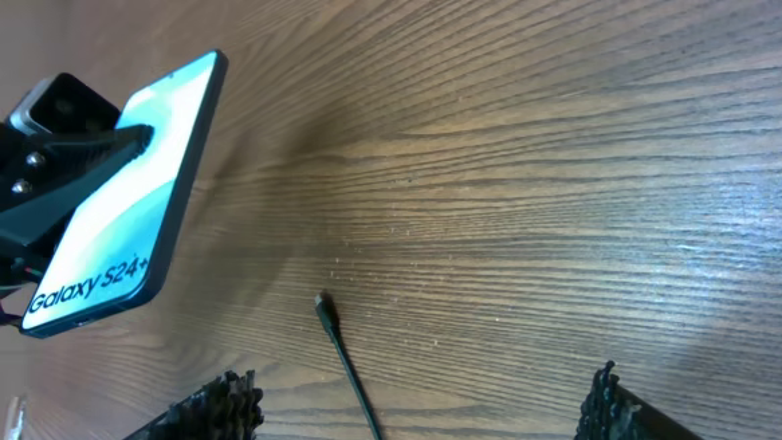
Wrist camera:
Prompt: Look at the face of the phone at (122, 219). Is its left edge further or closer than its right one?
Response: Further.

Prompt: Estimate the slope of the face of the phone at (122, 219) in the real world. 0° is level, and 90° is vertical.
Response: 23 degrees.

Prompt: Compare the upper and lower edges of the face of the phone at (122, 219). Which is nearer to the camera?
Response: Lower.

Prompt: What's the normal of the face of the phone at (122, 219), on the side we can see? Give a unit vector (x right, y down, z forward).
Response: [-0.47, -0.49, -0.73]

